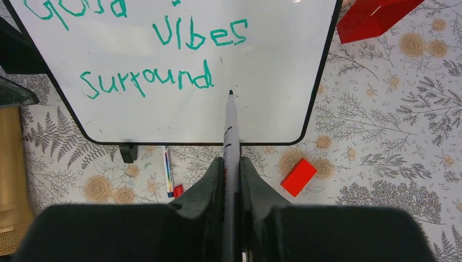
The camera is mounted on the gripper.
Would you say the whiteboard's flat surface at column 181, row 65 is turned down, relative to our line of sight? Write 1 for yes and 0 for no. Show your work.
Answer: Normal (right, down, forward): [-0.02, 0.67, -0.74]
Result: 1
